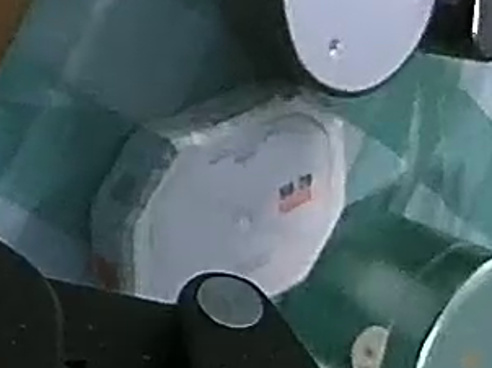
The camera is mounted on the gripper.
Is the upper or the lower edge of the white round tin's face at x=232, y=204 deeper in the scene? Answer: lower
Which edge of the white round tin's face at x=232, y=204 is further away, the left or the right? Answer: right
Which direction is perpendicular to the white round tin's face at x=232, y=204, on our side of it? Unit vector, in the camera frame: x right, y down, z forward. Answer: x=0.59, y=0.27, z=-0.76
